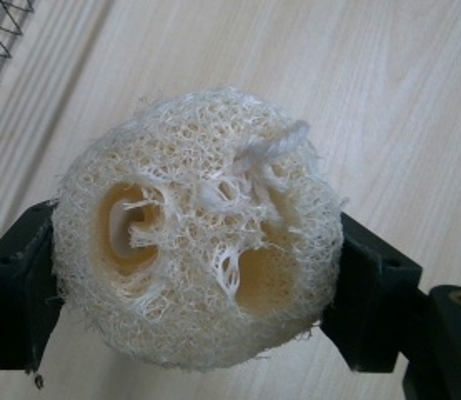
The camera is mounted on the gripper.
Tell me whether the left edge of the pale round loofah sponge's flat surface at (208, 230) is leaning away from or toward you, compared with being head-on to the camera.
Toward.
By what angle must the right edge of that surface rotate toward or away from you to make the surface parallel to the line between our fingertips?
Turn it away from me by 1°.
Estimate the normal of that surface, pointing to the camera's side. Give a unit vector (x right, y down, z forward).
x=0.21, y=-0.01, z=-0.98
